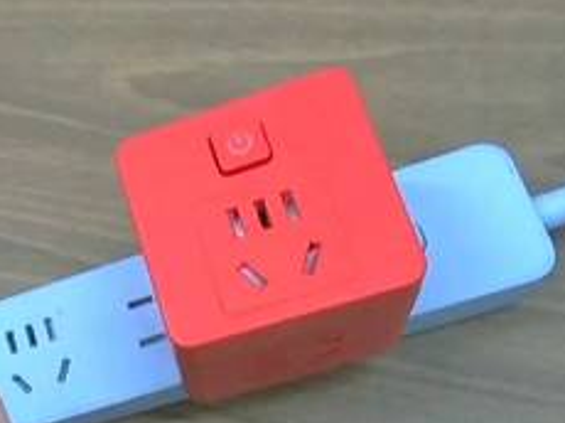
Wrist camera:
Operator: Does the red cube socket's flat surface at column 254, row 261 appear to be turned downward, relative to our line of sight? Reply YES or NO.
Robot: NO
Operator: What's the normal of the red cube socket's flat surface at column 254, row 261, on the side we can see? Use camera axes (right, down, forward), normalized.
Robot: [0.00, -0.38, -0.92]
